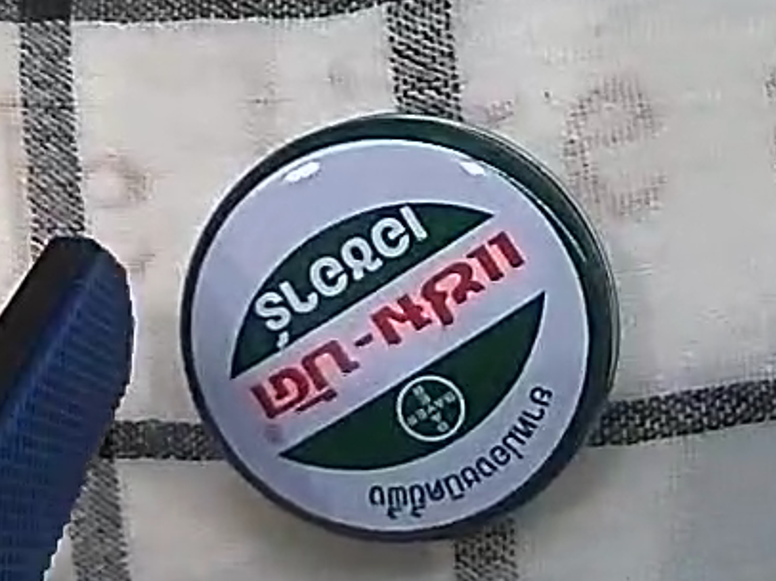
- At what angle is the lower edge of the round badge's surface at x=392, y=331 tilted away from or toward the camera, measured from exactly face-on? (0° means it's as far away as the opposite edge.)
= 6 degrees away
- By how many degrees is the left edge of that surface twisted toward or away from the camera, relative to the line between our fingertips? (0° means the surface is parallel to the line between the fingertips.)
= 5 degrees away
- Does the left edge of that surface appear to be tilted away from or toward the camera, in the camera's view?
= away
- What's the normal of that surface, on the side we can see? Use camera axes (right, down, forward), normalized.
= x=-0.16, y=0.07, z=-0.98
